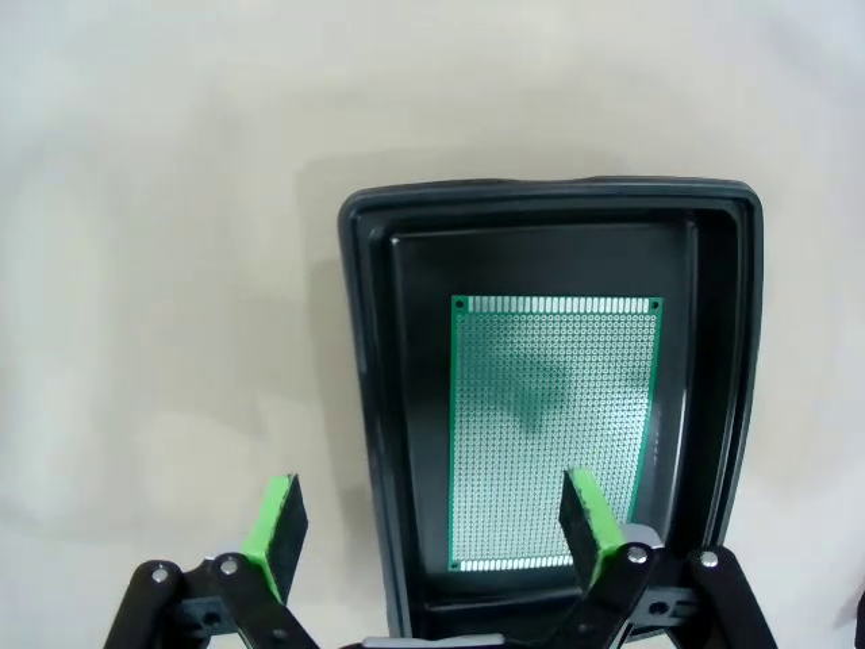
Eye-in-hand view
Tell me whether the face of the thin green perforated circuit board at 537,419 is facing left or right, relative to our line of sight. right
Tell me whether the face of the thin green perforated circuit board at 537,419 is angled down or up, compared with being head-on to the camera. down
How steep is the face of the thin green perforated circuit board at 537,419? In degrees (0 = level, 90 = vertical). 1 deg
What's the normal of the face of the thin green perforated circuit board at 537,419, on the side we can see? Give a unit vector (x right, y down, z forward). [0.07, 0.19, -0.98]
